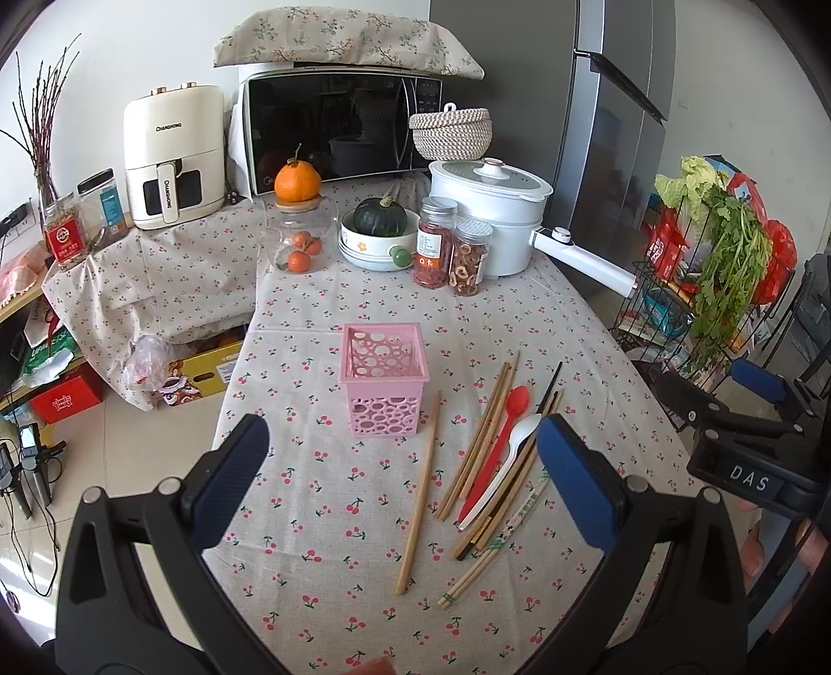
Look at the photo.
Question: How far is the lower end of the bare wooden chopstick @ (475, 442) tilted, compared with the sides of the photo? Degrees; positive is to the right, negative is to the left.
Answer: -23

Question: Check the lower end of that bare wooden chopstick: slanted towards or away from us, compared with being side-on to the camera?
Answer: Towards

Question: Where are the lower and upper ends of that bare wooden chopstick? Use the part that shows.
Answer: (439, 519) and (506, 361)

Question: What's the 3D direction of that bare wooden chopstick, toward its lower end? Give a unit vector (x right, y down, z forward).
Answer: (-0.43, 0.58, -0.69)

